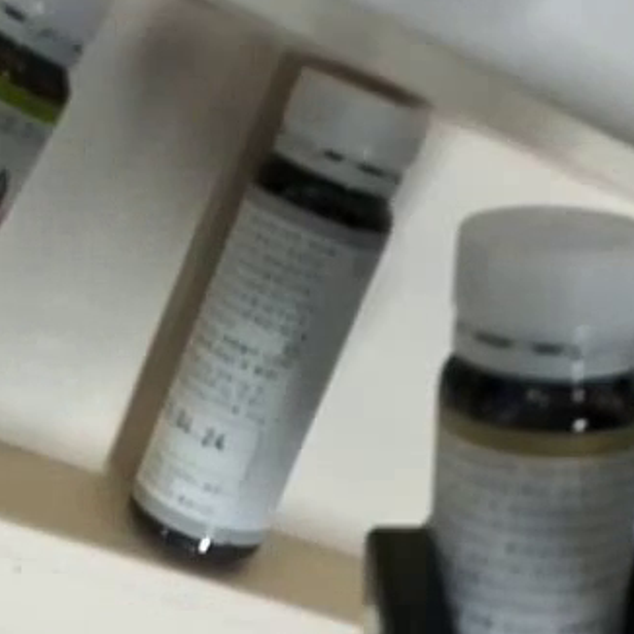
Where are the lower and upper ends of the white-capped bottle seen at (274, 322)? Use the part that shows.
(182, 553) and (369, 84)
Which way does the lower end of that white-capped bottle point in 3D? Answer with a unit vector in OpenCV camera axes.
x=-0.37, y=0.91, z=0.17
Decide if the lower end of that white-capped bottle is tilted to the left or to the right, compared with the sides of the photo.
Left
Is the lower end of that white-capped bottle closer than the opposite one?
No
